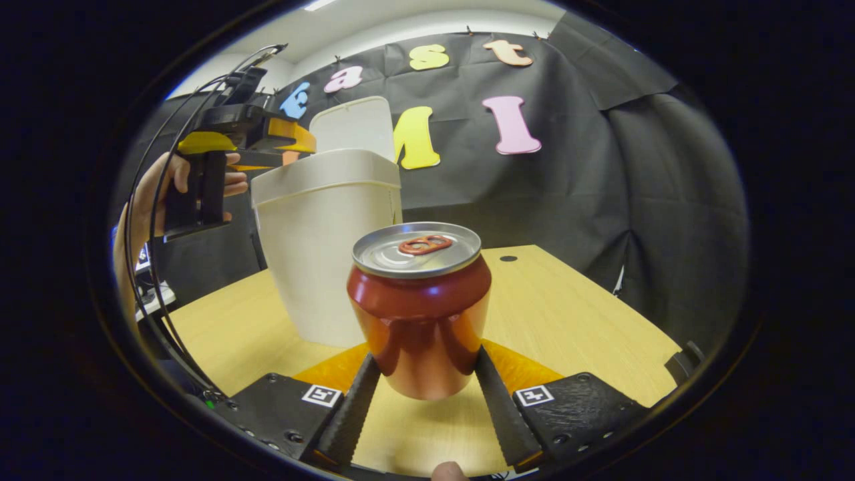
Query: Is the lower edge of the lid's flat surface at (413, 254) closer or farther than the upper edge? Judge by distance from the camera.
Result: Closer.
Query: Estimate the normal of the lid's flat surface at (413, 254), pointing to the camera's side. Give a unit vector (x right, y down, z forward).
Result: x=-0.06, y=-0.90, z=-0.43
